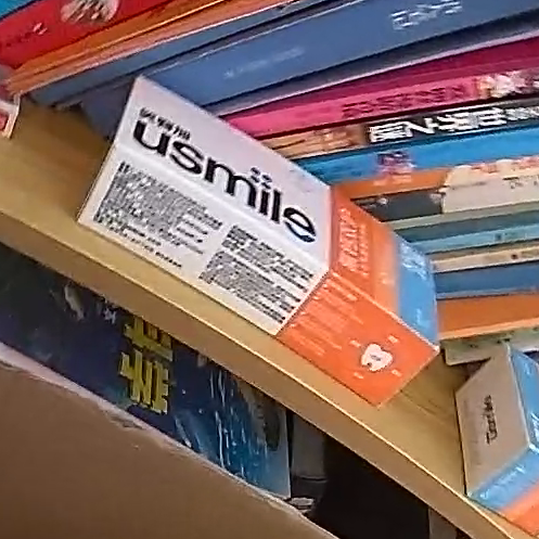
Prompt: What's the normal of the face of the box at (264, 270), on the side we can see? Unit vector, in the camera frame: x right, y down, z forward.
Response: x=-0.05, y=0.55, z=-0.83

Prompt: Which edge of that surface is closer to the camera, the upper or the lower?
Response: upper

